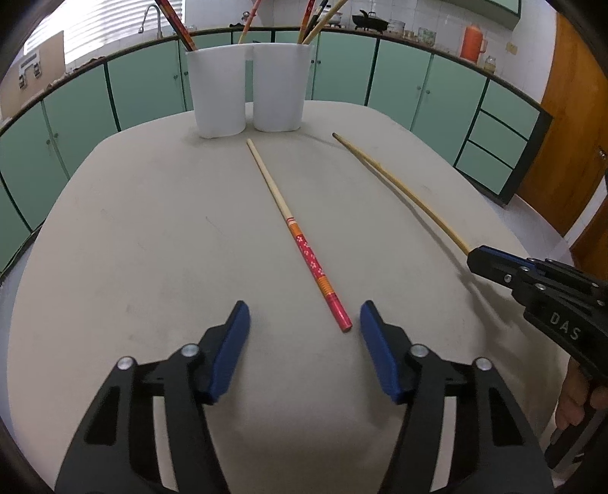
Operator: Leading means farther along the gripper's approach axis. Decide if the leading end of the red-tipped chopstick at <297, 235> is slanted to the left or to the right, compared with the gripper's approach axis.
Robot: Left
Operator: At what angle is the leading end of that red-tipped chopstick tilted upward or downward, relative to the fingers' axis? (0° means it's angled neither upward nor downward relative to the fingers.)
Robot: 37 degrees up
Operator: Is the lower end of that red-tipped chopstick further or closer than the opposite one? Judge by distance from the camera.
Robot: Closer
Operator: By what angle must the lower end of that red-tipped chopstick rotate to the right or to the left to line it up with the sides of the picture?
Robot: Turn it 28 degrees left
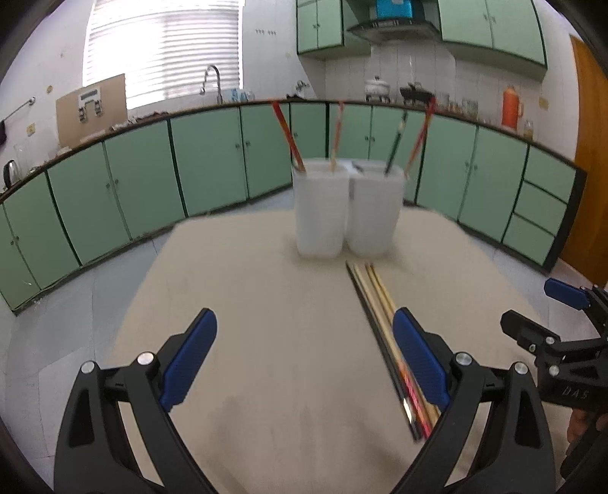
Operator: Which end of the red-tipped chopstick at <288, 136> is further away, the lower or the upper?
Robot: Lower
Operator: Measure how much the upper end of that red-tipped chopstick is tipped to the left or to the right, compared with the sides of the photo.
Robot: 23 degrees left
